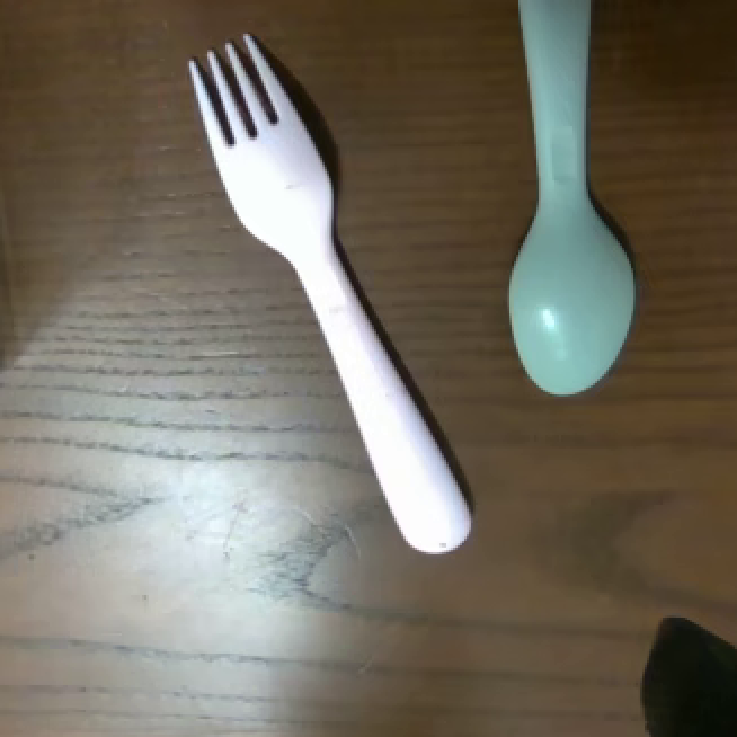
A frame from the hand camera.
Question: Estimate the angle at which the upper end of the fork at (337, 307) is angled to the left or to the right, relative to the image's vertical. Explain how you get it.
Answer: Ends: upper (216, 47); lower (450, 550)
Result: 25° left.

